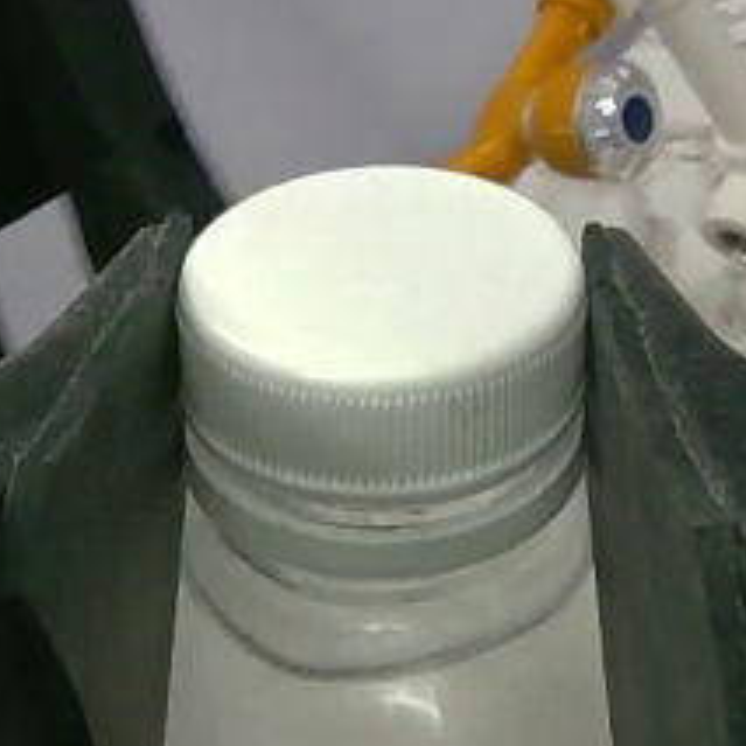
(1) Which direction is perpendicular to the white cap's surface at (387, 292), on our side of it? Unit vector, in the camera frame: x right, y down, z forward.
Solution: [-0.03, -0.78, -0.63]
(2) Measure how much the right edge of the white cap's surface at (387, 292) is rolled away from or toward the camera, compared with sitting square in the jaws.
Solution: 1° away
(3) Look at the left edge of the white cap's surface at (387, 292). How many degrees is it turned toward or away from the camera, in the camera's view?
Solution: 2° away
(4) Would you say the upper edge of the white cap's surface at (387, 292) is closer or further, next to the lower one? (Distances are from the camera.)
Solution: Further
